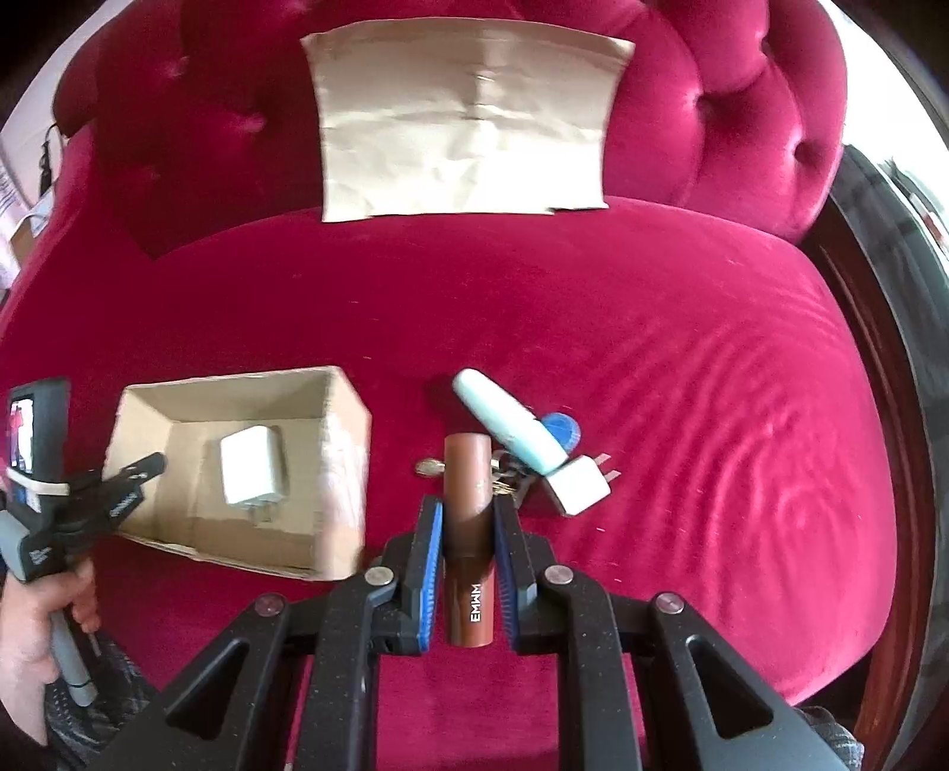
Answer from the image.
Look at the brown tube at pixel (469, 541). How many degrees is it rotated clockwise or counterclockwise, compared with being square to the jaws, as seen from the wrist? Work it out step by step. Ends: upper (466, 433); lower (472, 647)
Axis, lower to upper (right, down, forward): [-0.03, -0.98, 0.19]
Fingers: [-0.02, -0.19, 0.98]
Result: Counterclockwise by 2 degrees
